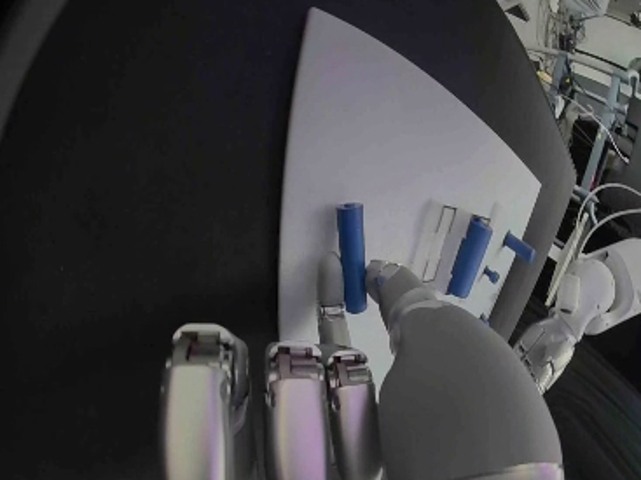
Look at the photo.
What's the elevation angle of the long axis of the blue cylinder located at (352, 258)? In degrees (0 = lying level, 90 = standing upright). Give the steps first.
Ends: upper (348, 203); lower (356, 313)
Axis, lower to upper (right, down, forward): (-0.12, -0.98, -0.18)
Up: (0.44, 0.34, -0.84)
Result: 13°
